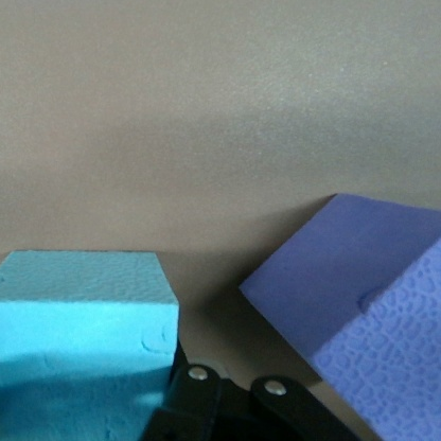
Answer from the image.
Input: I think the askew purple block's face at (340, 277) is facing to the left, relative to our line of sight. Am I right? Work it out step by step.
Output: Normal (right, down, forward): [-0.65, -0.69, -0.33]
Result: yes
